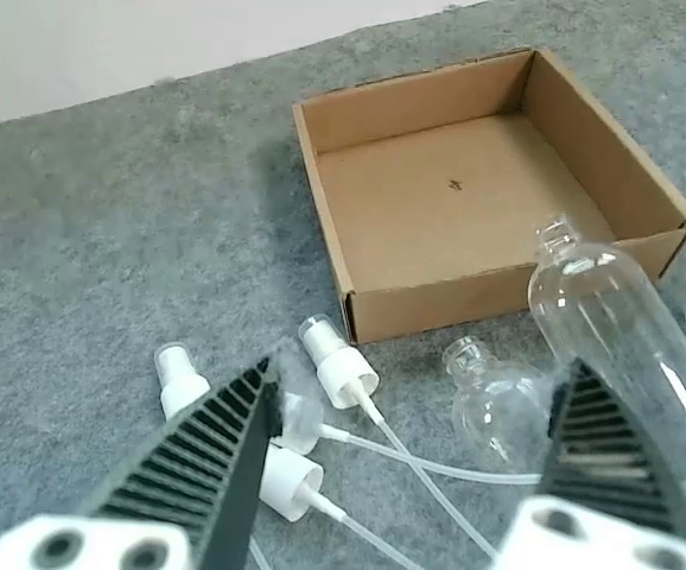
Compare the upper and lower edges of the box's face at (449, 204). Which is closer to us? The lower edge
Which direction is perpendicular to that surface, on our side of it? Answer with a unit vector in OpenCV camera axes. [-0.09, -0.60, -0.79]
